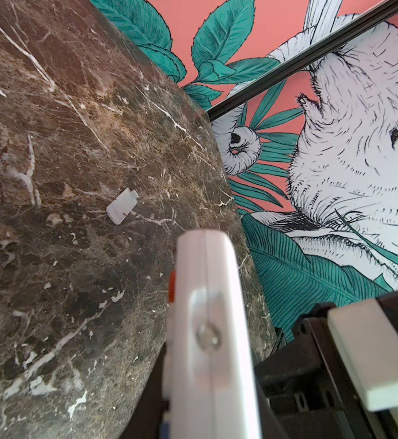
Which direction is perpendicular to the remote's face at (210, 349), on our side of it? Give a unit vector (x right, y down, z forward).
x=0.01, y=-0.61, z=-0.79
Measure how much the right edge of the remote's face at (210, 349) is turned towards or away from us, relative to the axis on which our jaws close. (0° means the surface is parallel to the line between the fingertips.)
0 degrees
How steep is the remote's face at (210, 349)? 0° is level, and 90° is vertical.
57 degrees
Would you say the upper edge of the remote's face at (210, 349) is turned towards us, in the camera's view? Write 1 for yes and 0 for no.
0
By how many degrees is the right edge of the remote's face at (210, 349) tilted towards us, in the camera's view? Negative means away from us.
-3
